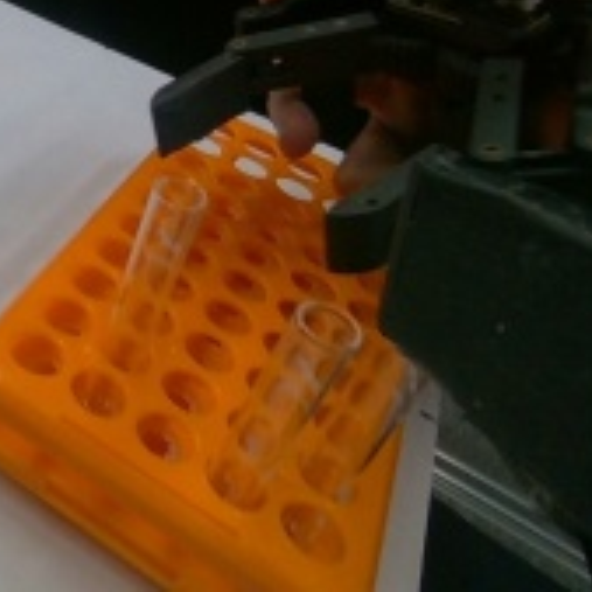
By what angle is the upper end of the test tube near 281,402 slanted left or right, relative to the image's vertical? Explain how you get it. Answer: Ends: upper 336,305; lower 226,500
Result: right by 30°
